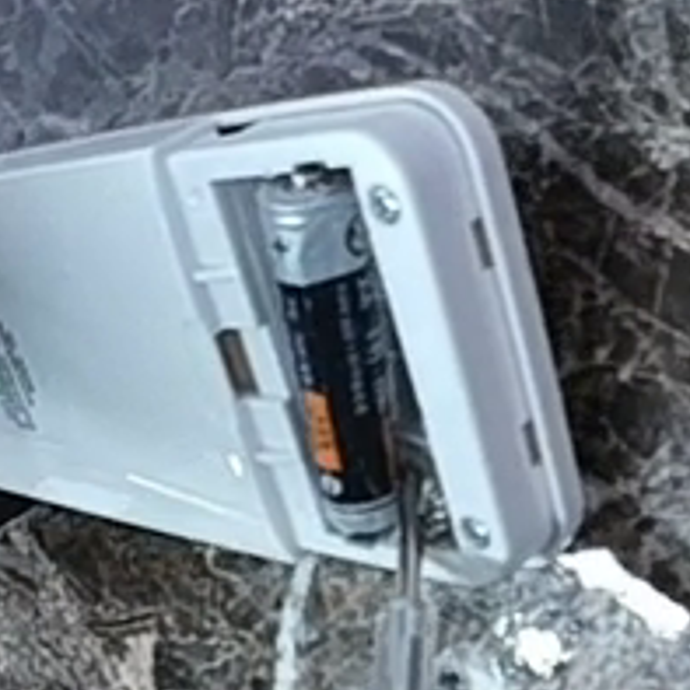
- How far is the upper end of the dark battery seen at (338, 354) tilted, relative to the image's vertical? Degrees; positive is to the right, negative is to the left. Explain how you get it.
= Ends: upper (310, 167); lower (367, 540)
Result: -9
